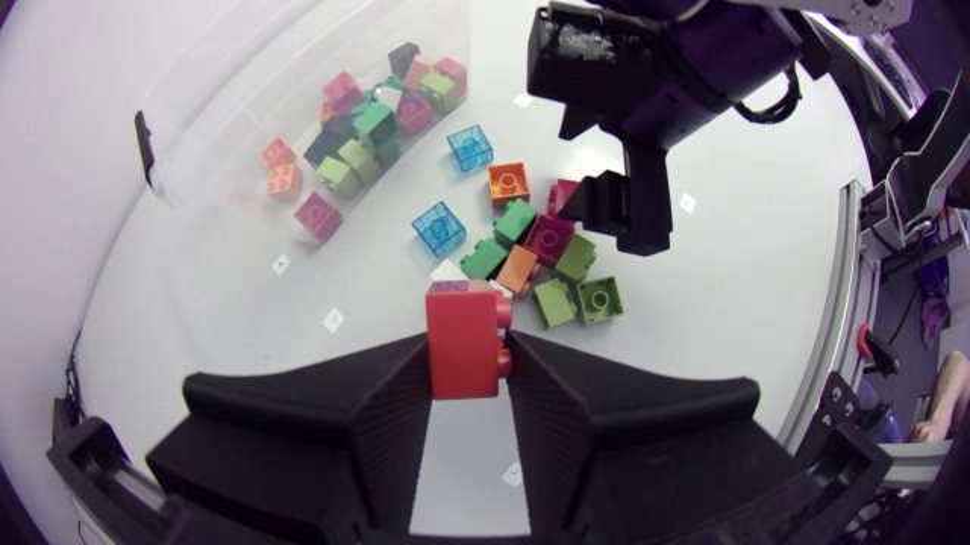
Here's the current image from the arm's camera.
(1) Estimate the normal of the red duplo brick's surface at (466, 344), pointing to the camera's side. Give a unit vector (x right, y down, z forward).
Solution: (0.04, 0.13, -0.99)
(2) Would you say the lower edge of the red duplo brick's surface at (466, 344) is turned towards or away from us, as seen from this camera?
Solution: away from us
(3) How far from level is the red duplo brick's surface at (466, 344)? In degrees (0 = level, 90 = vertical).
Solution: 22 degrees
